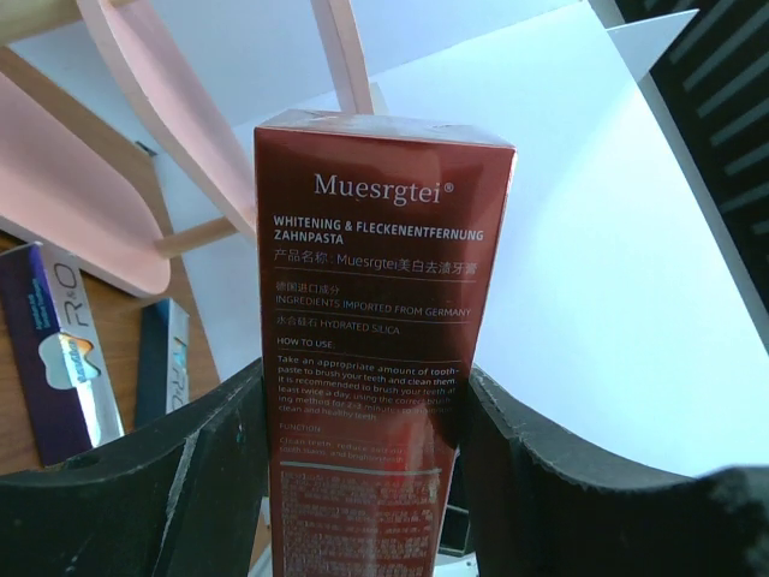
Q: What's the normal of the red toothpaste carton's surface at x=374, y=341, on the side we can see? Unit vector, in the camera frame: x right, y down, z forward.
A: (0.01, 0.41, -0.91)
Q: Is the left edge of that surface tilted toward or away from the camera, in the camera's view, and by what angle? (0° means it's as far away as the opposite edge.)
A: 0 degrees
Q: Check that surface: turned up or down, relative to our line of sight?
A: Down
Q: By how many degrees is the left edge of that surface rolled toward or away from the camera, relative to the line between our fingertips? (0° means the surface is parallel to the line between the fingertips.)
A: 1 degree toward
